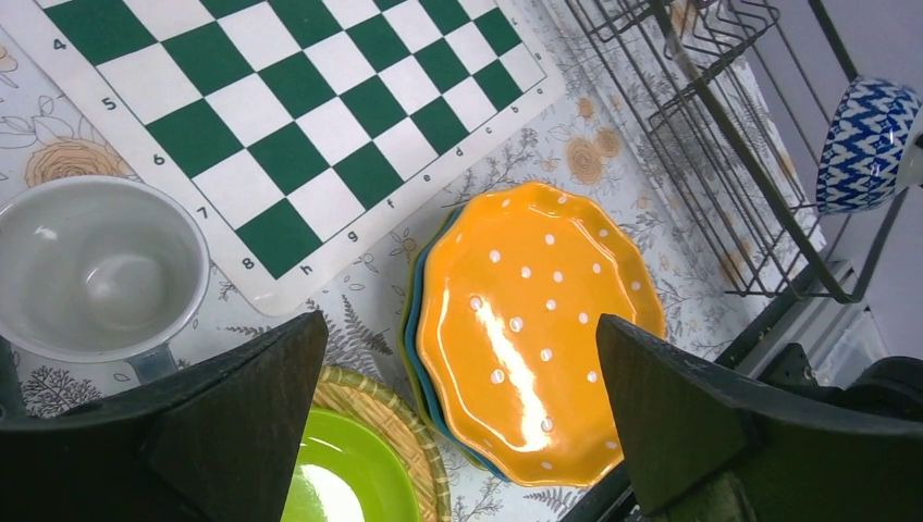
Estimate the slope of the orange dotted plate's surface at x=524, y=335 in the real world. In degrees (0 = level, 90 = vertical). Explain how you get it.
Normal (right, down, forward): (0.47, -0.23, -0.85)
Up: (0.48, -0.19, -0.85)
Result: 2 deg
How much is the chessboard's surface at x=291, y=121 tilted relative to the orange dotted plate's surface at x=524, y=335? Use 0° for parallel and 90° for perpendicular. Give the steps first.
Normal (right, down, forward): (0.48, -0.20, -0.86)
Other normal: (0.47, -0.23, -0.85)
Result: 2 deg
